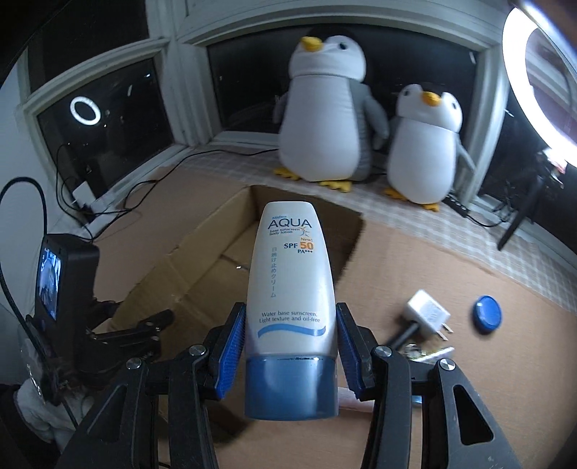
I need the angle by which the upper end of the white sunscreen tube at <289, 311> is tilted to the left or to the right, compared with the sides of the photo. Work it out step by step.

Ends: upper <288, 201>; lower <291, 420>
Result: Left by 1°.

